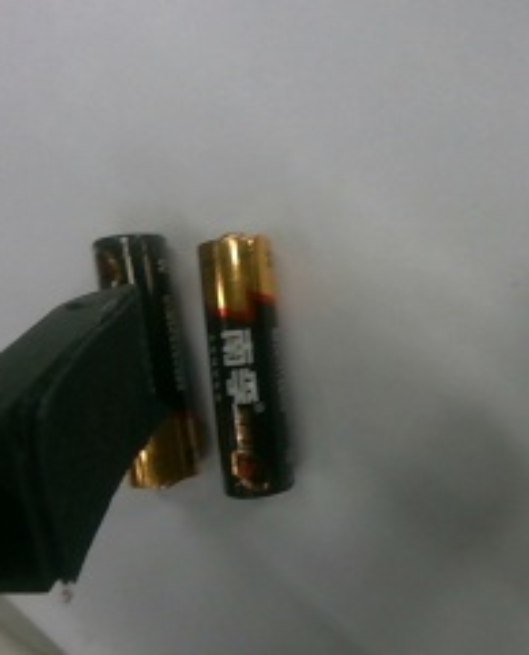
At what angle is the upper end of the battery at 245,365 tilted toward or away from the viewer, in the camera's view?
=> 6° toward
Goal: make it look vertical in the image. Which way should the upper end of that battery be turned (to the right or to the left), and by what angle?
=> turn it 6° right
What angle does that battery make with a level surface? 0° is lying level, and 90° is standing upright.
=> 1°
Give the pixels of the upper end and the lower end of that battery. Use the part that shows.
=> 232,235 and 258,496
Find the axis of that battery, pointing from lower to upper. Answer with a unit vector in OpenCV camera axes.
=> x=-0.09, y=-0.99, z=-0.04
